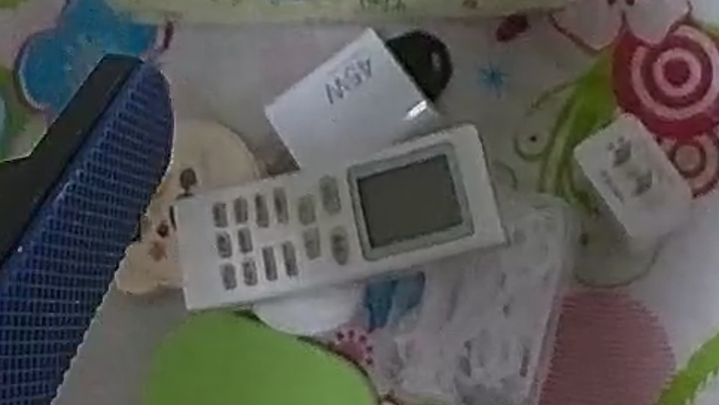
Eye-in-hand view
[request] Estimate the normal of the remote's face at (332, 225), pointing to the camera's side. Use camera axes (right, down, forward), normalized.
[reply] [-0.34, -0.16, -0.93]
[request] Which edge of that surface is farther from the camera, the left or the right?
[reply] Left
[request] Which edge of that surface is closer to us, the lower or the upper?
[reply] Lower
